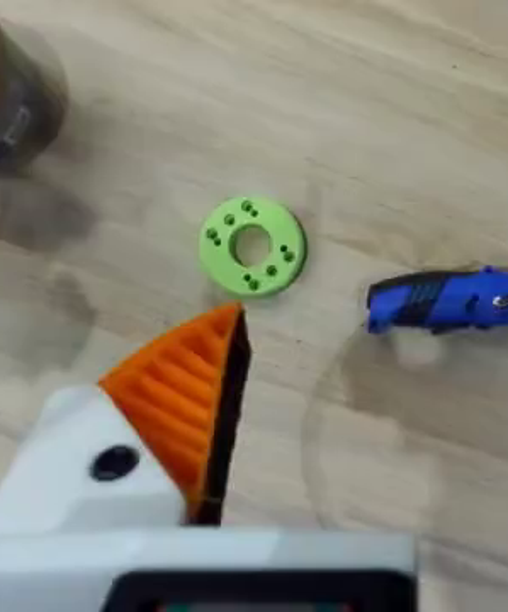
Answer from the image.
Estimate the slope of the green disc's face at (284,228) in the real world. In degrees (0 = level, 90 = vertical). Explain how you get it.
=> Normal (right, down, forward): (-0.19, -0.05, -0.98)
Up: (-0.18, -0.05, -0.98)
Result: 1°
